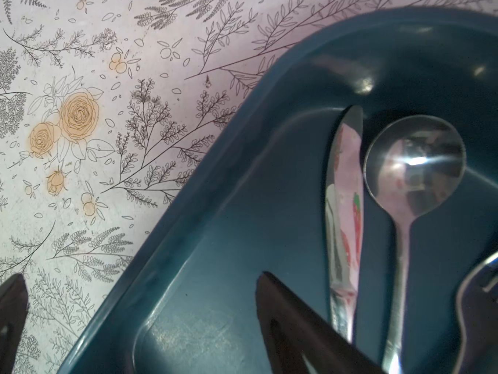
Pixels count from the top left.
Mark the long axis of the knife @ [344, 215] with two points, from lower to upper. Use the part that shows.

[340, 338] and [346, 106]

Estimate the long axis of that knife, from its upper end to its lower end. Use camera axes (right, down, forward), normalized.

x=-0.07, y=1.00, z=0.06

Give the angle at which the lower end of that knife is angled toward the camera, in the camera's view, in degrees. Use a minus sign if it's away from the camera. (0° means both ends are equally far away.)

-7

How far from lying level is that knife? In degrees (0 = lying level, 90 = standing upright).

3 deg.

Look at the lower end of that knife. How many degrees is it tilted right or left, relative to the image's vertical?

1 deg left.

